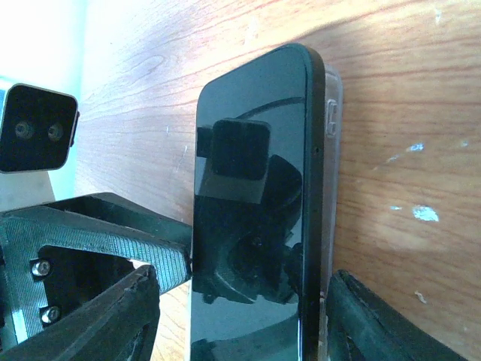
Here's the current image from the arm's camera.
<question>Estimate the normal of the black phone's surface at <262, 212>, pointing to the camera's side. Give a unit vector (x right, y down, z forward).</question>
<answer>[-0.79, -0.01, -0.62]</answer>
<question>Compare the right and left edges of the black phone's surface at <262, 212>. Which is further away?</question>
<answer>left</answer>
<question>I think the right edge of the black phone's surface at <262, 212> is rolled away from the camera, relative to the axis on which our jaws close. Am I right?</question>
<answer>no</answer>
